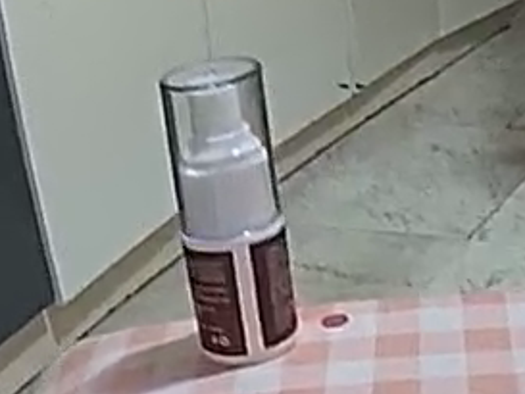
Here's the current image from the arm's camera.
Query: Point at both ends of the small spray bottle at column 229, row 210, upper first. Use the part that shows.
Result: column 210, row 60 and column 251, row 361
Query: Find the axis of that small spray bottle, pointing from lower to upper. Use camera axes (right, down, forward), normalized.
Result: (-0.14, -0.98, -0.17)
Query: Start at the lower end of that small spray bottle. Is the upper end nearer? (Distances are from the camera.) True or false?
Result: True
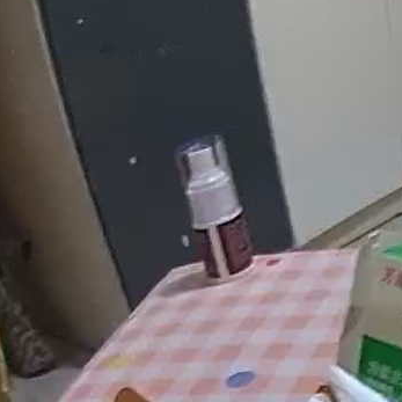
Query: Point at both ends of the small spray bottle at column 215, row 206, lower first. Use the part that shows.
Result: column 234, row 273 and column 196, row 139
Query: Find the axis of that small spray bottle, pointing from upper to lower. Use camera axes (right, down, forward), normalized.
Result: (0.30, 0.95, 0.09)
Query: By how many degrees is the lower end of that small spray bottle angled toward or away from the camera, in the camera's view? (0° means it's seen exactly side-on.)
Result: Away by 6 degrees
